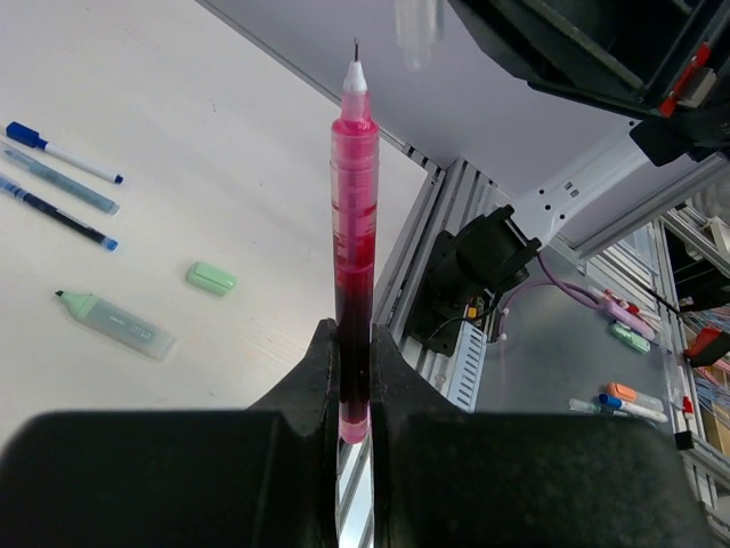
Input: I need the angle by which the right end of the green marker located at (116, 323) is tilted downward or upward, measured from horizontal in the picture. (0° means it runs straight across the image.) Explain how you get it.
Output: Ends: right (170, 351); left (56, 292)
Result: down by 28°
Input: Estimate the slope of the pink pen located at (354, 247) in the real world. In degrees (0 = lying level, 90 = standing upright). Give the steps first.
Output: Ends: upper (353, 40); lower (355, 442)
Axis, lower to upper (right, down, forward): (0.01, -0.79, -0.61)
Up: (0.47, -0.50, -0.73)
Result: 58°
